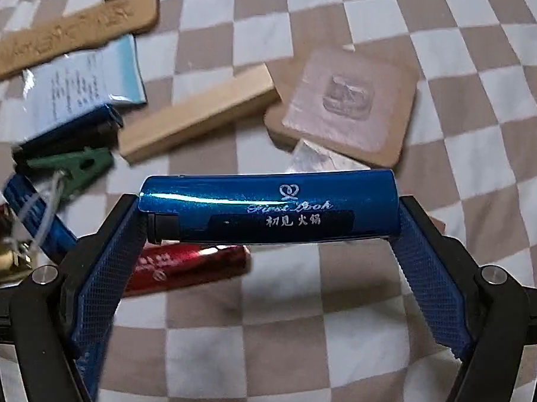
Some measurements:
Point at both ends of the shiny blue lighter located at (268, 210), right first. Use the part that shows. (399, 202) and (138, 209)
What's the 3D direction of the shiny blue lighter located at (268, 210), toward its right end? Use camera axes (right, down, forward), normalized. (1.00, -0.03, -0.03)
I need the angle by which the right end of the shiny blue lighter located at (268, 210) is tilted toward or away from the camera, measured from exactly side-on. Toward the camera by 2 degrees.
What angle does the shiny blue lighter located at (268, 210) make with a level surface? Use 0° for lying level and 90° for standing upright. 4 degrees.
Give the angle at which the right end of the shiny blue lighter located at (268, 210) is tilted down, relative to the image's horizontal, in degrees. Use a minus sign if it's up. -1
